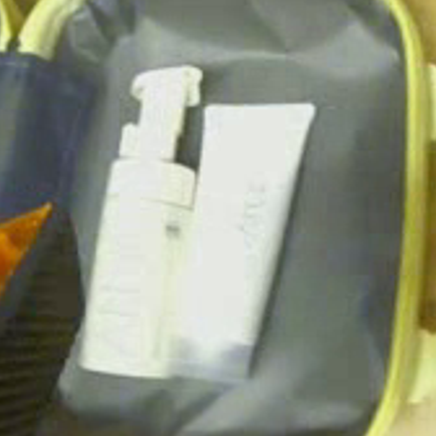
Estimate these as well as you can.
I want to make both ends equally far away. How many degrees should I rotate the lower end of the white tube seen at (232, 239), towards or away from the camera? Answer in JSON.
{"turn": "away", "degrees": 3}
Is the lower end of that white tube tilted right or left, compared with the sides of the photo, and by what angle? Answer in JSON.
{"direction": "left", "degrees": 12}
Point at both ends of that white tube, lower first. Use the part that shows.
(201, 379) and (261, 97)
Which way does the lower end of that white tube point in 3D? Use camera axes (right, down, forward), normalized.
x=-0.18, y=0.98, z=-0.08
